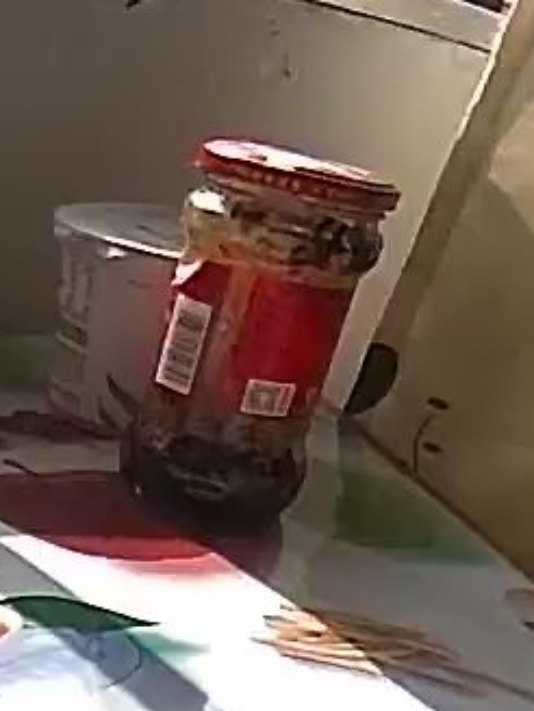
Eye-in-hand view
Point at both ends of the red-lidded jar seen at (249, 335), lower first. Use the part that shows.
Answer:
(199, 523) and (303, 152)
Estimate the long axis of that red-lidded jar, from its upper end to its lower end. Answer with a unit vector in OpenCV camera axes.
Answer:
[-0.24, 0.94, 0.23]
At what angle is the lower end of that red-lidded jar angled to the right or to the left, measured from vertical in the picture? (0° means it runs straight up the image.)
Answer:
to the left by 16°
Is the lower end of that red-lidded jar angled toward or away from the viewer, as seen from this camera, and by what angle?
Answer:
away from the viewer by 13°
